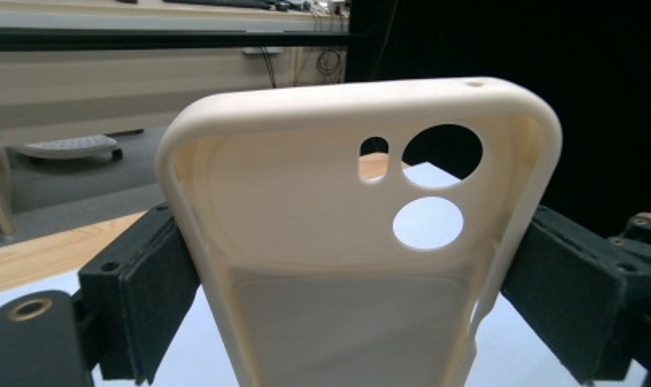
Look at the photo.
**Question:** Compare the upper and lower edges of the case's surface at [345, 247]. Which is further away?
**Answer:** lower

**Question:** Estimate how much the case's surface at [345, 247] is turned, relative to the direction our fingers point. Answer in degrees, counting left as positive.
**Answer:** -1

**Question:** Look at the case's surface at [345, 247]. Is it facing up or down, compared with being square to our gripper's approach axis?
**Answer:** down

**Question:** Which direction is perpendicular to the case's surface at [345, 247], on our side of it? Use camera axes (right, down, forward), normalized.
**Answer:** (0.05, 0.50, -0.86)

